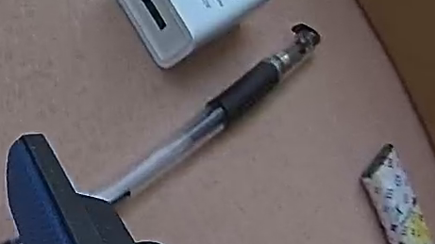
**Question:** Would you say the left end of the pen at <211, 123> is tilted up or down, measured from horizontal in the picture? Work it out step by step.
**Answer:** Ends: left <96, 206>; right <317, 31>
Result: down

